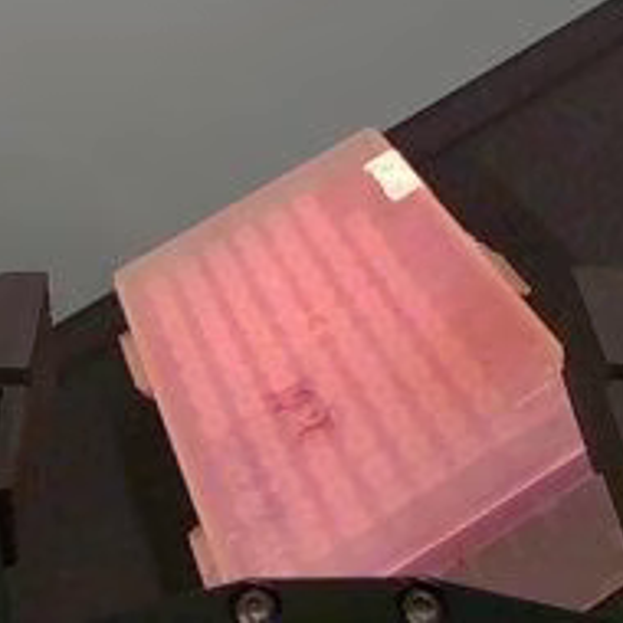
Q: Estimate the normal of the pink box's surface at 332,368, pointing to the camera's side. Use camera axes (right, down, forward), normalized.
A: [-0.31, -0.67, -0.67]
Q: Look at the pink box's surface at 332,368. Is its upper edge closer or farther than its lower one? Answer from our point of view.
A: farther
